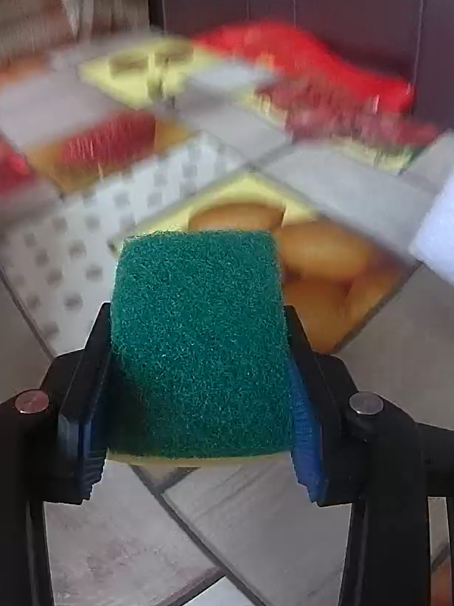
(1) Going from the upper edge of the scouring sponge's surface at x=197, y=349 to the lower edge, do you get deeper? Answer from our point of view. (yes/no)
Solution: No.
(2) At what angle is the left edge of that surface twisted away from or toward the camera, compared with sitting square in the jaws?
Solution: 3° away.
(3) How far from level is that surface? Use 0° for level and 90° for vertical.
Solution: 14°.
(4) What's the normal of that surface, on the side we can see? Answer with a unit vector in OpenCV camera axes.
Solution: [0.03, -0.44, -0.90]
